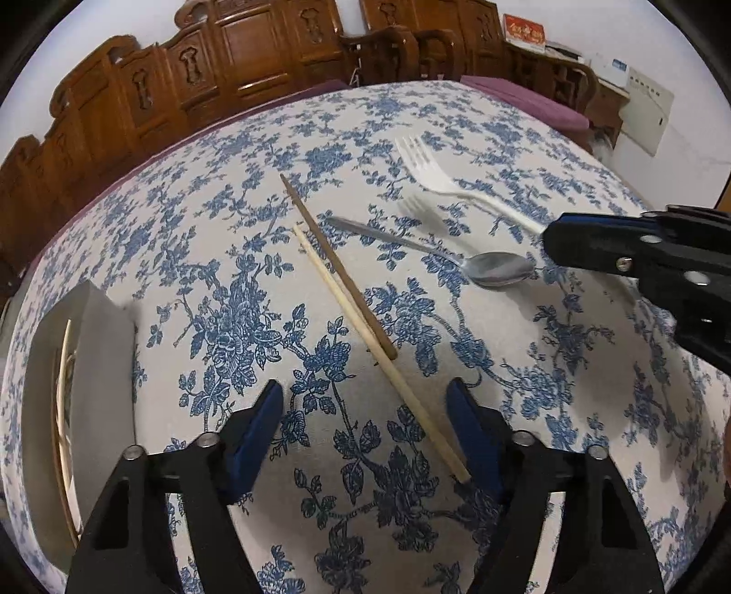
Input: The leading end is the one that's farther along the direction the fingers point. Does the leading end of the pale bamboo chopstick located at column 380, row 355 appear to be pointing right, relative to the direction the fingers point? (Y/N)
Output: N
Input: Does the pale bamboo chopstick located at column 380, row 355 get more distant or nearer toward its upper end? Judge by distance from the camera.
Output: More distant.
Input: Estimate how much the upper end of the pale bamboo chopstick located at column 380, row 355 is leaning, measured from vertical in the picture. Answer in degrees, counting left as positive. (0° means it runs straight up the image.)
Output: 34
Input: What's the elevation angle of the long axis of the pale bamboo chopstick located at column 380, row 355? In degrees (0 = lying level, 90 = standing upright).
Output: 0°.
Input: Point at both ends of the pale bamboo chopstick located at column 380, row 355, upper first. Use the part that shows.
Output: column 293, row 226 and column 468, row 481
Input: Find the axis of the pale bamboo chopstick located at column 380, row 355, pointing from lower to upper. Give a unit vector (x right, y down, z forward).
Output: [-0.51, -0.69, 0.52]
